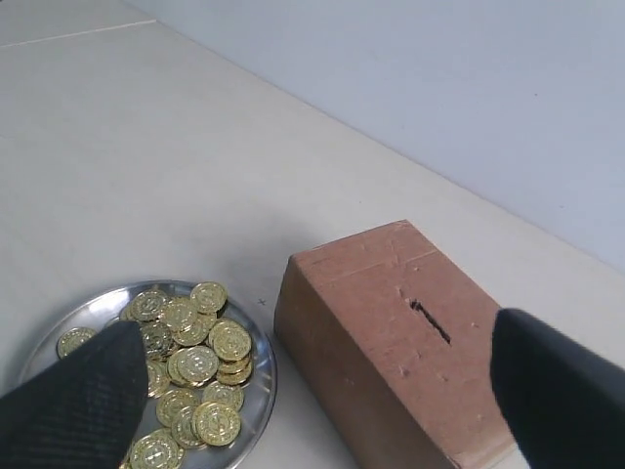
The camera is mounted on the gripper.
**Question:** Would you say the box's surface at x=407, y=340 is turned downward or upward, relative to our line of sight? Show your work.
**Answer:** Normal (right, down, forward): x=0.17, y=-0.75, z=-0.64
Result: upward

